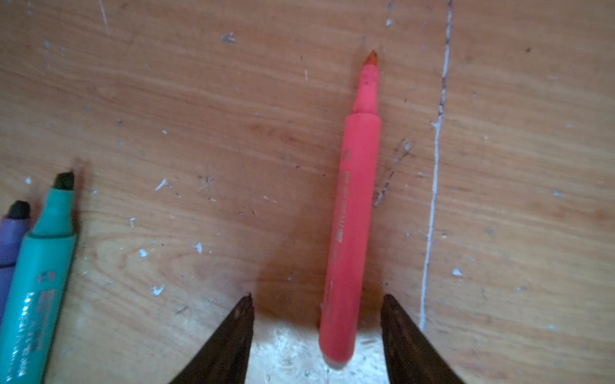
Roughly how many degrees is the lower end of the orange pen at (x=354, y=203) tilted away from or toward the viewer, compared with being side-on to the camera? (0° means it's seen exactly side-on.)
4° away
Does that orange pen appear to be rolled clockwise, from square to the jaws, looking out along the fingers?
yes
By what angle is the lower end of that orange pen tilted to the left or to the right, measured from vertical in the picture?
7° left
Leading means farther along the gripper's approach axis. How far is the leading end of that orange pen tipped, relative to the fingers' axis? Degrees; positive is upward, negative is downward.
63
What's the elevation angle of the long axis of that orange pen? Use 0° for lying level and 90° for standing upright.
2°
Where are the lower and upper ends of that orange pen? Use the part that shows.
(x=335, y=367) and (x=372, y=51)
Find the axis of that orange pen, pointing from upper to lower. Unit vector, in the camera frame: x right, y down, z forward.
[-0.13, 0.99, 0.02]
